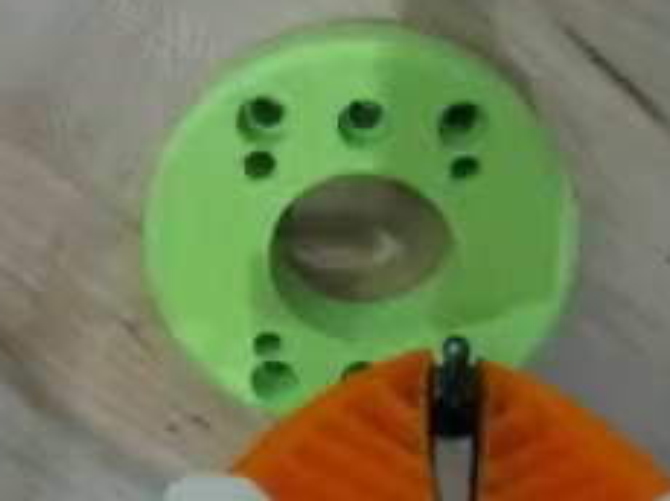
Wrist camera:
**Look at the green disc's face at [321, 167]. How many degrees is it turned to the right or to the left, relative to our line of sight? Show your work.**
Normal (right, down, forward): [-0.05, 0.41, -0.91]
Result: 4 degrees to the left

